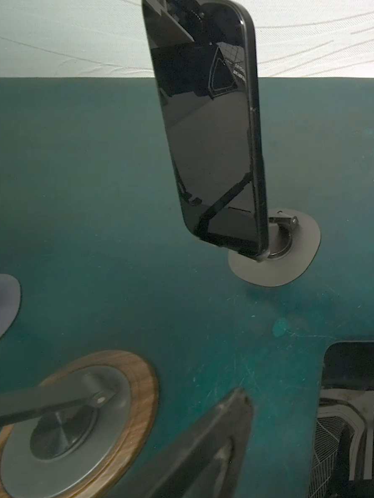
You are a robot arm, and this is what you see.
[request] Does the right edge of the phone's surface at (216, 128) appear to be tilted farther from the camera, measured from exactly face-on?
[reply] no
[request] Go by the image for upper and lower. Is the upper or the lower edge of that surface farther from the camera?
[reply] the lower edge
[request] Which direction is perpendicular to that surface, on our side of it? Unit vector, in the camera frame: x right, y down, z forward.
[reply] (-0.71, 0.45, -0.54)
